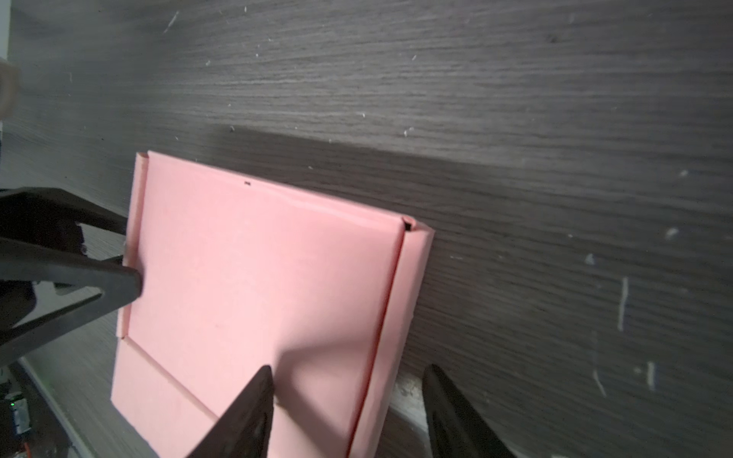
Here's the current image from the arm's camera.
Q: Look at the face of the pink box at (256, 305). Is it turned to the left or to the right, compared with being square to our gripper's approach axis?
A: Left.
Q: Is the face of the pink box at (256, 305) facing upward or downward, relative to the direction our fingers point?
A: Up.
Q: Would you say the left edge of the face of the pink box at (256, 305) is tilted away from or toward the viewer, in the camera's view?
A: Away.
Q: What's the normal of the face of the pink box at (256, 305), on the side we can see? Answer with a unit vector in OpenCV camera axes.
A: (-0.38, -0.03, -0.92)
